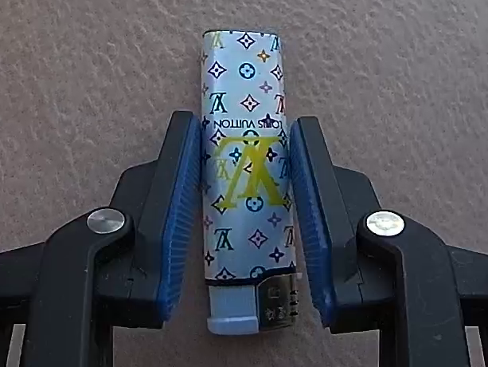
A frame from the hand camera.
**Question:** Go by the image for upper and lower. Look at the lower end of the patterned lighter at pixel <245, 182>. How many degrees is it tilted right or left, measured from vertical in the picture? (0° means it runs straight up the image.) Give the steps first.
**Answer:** Ends: lower <251, 333>; upper <238, 29>
Result: 2 degrees right

